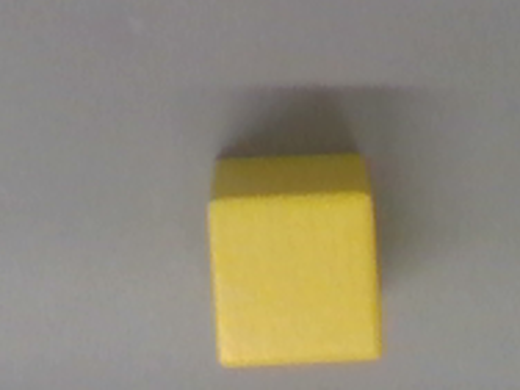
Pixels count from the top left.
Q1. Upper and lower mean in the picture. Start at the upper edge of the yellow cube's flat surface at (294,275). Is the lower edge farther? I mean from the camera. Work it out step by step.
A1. Normal (right, down, forward): x=0.00, y=0.24, z=-0.97
Result: Yes.

